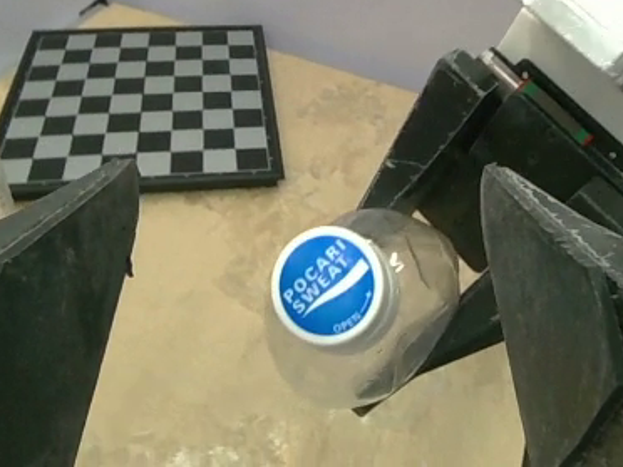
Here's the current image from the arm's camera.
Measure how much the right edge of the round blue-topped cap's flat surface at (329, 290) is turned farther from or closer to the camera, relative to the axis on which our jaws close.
13° closer.
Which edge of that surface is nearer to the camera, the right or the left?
Right.
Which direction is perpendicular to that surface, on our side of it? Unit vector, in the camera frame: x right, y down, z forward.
[-0.26, -0.17, -0.95]
